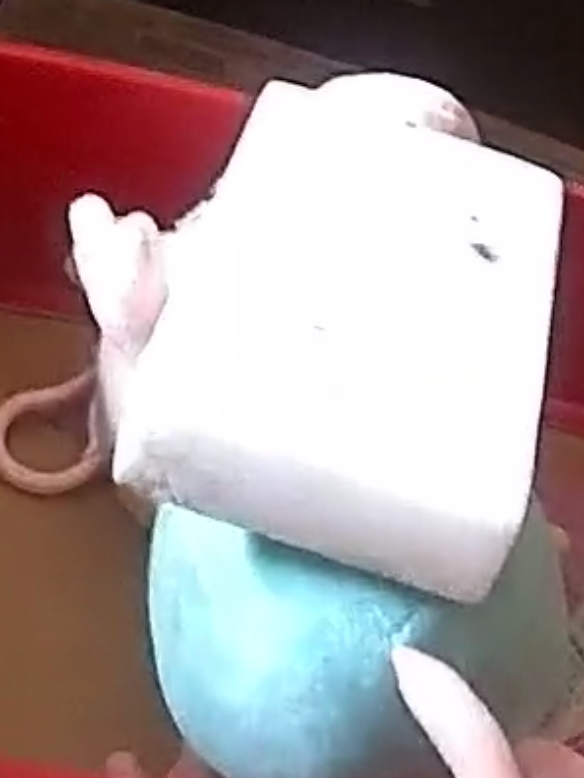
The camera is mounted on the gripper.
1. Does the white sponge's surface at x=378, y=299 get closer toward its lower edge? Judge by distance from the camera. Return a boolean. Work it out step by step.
Normal (right, down, forward): x=0.25, y=-0.70, z=-0.67
Result: true
